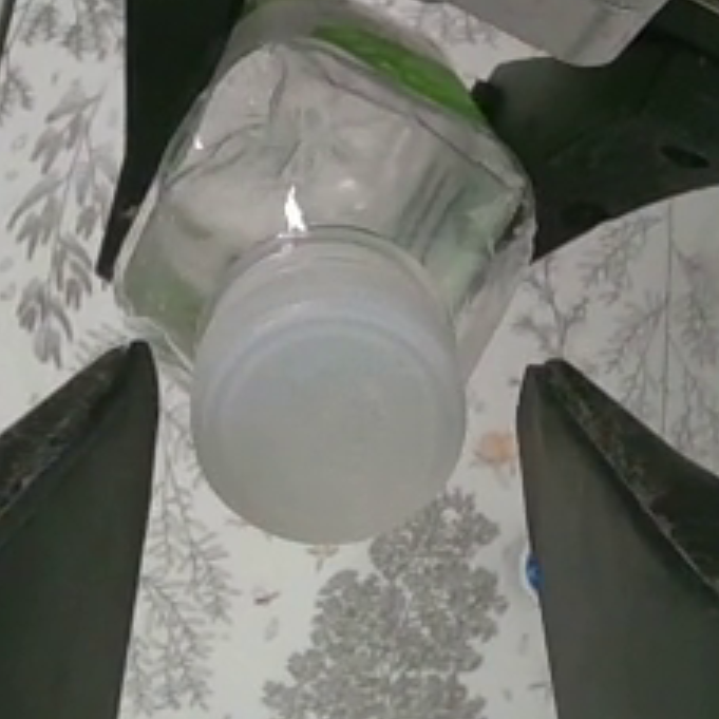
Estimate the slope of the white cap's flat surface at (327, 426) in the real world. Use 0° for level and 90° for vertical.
37 degrees
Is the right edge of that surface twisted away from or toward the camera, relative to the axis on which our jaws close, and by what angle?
away by 3 degrees
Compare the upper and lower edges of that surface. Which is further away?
lower
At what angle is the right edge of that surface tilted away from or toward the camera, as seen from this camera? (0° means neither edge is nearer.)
away by 2 degrees
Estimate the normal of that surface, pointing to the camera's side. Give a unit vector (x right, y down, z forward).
x=0.05, y=0.47, z=-0.88
